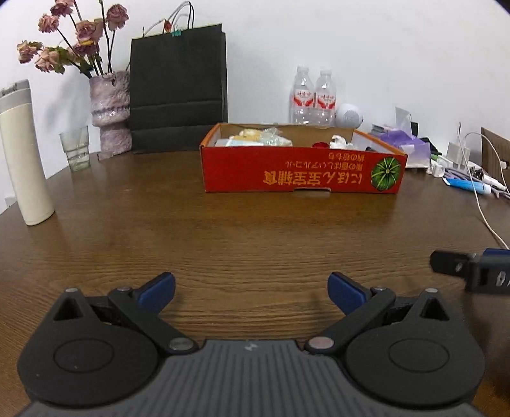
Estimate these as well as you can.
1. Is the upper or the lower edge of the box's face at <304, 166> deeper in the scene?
Lower
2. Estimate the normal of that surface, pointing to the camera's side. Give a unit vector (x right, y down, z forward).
x=0.04, y=0.52, z=-0.85
